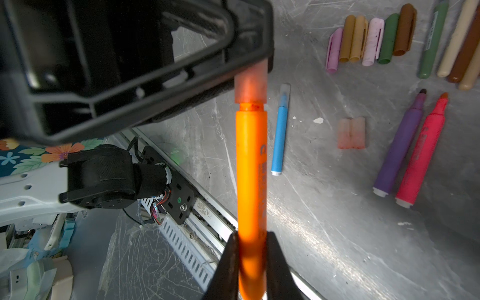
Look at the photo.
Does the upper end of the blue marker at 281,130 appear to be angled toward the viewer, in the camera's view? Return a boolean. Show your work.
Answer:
Ends: upper 286,83; lower 276,175
Axis, lower to upper (right, down, forward): (0.14, -0.99, 0.08)
Result: false
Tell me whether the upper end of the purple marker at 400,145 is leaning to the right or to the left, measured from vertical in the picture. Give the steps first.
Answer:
Ends: upper 424,88; lower 379,195
Result: right
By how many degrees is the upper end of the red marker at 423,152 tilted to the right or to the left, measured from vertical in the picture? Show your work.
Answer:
Ends: upper 446,92; lower 403,206
Result: right by 21°
